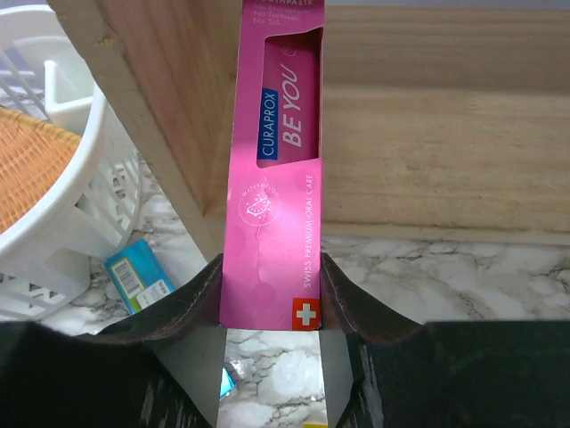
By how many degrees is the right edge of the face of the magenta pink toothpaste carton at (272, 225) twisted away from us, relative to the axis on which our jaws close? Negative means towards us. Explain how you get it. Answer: Normal (right, down, forward): x=0.09, y=-0.24, z=-0.97
Line between the fingertips: x=1.00, y=-0.01, z=-0.01
Result: 6
